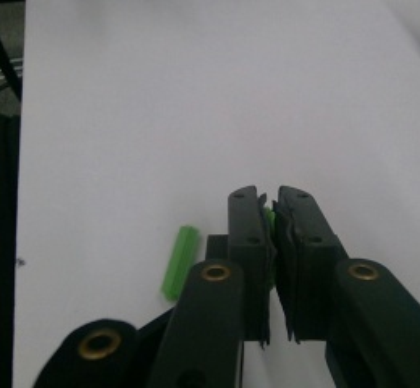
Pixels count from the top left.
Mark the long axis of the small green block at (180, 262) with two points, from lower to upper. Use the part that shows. (167, 299) and (192, 226)
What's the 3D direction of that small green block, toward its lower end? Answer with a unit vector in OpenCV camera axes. x=-0.27, y=0.83, z=-0.49
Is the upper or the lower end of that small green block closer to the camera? Lower.
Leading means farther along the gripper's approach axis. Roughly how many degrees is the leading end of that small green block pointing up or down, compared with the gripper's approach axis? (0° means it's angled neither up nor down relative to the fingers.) 41° up.
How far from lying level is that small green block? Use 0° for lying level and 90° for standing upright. 1°.
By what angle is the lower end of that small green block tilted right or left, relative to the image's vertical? 19° left.
